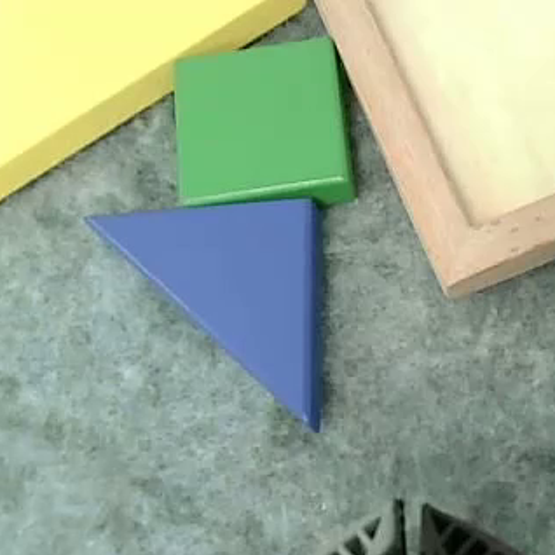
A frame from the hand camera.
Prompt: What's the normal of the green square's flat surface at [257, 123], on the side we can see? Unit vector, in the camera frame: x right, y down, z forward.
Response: [-0.32, -0.40, -0.86]

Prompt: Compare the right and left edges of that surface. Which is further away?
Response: Left.

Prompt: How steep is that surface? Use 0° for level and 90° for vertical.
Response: 1 degree.

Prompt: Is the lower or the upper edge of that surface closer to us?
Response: Lower.

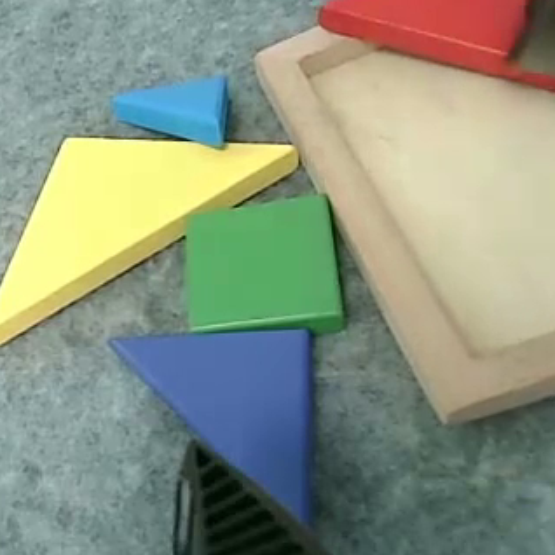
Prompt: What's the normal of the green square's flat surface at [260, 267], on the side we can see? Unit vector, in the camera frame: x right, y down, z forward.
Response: [-0.10, -0.52, -0.85]

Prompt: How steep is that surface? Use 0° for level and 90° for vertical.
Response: 1 degree.

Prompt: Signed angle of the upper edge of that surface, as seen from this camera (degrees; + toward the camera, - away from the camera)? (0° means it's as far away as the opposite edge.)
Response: -32

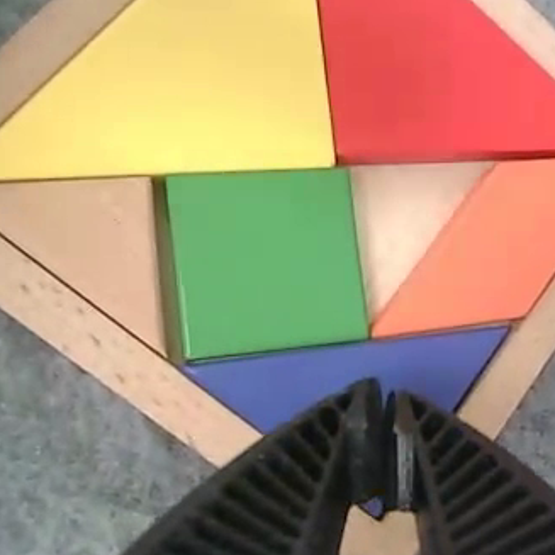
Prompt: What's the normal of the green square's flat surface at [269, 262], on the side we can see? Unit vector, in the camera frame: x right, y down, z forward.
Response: [0.13, -0.14, -0.98]

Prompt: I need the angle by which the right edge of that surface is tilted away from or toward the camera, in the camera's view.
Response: 7 degrees away.

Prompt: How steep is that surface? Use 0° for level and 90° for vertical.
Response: 0 degrees.

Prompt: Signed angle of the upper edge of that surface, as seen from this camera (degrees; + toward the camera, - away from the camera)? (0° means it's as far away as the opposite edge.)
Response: -9

